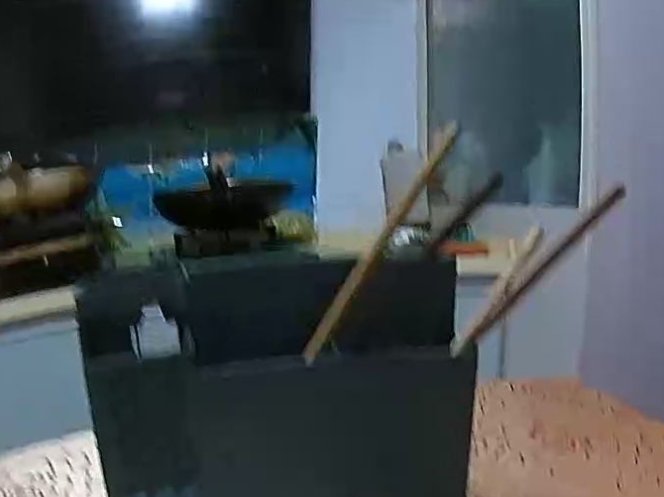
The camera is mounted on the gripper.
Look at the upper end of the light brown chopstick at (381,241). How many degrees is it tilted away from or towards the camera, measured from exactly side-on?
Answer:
12° away
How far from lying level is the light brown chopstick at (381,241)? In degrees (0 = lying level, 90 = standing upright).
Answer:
56°
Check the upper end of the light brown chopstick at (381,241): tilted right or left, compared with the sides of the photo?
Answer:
Right
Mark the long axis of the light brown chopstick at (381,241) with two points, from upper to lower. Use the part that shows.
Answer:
(460,126) and (306,362)
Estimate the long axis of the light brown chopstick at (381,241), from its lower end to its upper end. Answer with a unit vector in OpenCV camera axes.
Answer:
(0.51, -0.85, 0.15)
